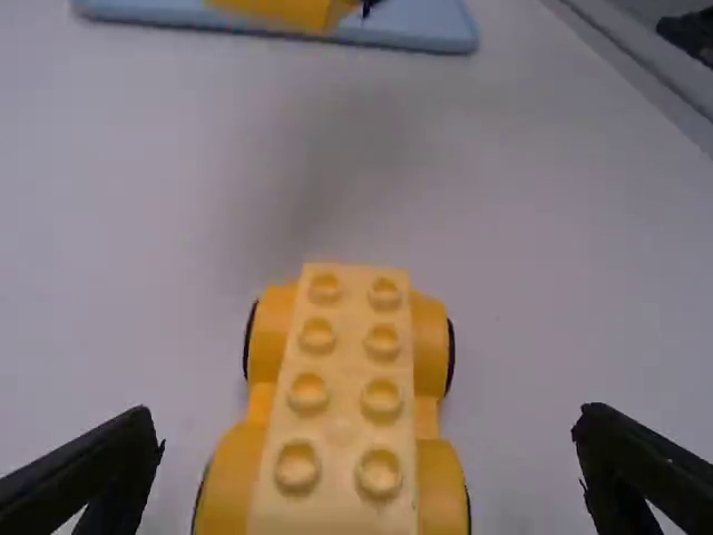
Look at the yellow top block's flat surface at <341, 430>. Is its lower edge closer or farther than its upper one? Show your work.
Normal (right, down, forward): (0.07, -0.71, -0.70)
Result: Closer.
